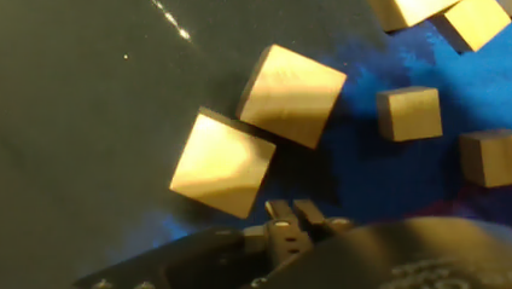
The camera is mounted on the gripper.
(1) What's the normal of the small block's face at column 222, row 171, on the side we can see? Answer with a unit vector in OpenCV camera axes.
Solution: x=0.10, y=0.16, z=-0.98
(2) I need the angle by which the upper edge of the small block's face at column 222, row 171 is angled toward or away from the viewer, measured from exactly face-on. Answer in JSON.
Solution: {"direction": "toward", "degrees": 12}
